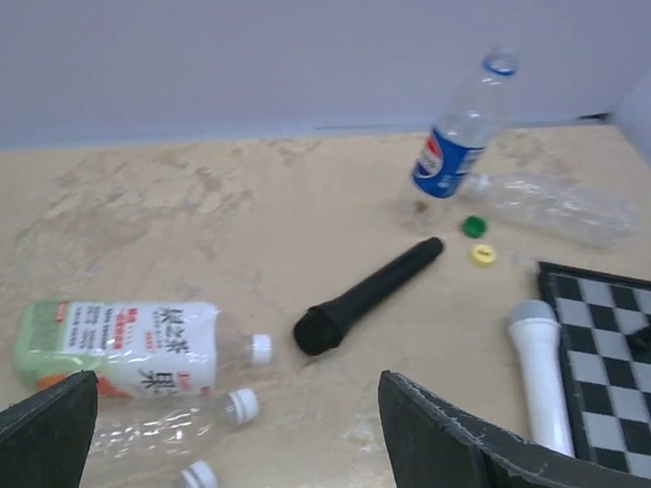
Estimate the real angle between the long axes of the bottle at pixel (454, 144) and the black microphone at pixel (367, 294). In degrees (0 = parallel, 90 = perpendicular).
88 degrees

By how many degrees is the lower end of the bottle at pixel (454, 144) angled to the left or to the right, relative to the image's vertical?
to the left by 31 degrees

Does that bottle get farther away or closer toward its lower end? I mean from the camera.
farther away

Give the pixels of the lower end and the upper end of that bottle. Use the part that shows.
(406, 225) and (510, 50)

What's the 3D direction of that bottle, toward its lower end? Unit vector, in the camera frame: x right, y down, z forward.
[-0.27, 0.65, 0.71]

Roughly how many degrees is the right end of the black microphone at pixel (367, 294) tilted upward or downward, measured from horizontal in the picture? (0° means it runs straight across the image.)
upward by 35 degrees

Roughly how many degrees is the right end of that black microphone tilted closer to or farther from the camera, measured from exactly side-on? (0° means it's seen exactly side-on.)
farther from the camera by 42 degrees

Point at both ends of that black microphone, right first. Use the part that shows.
(441, 242) and (296, 344)

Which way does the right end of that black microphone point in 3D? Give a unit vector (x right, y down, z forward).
[0.67, -0.38, 0.64]

